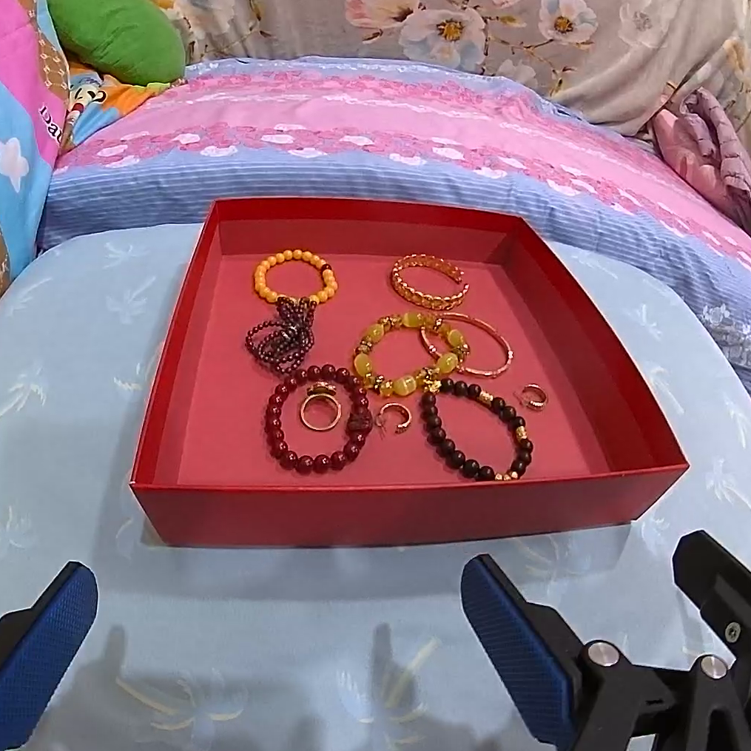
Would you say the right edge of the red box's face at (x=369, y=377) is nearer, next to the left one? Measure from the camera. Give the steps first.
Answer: Normal (right, down, forward): (0.14, -0.70, -0.70)
Result: no
